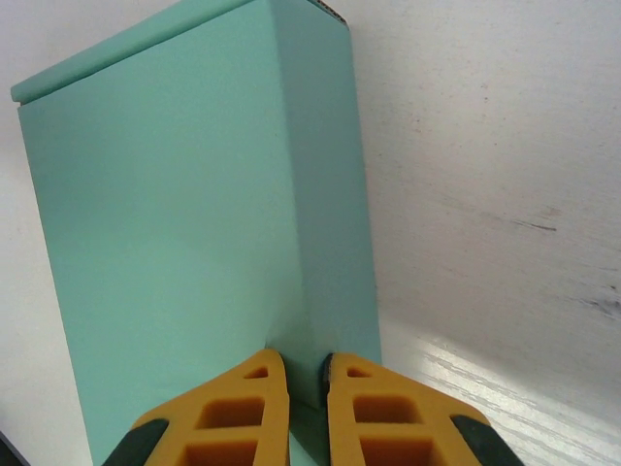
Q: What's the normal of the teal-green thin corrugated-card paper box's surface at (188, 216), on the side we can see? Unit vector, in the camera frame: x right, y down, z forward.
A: (-0.47, 0.18, -0.86)
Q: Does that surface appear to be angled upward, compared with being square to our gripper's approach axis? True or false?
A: true
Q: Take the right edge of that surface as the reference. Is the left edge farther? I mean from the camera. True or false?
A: true
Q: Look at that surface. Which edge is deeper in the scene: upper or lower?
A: the lower edge
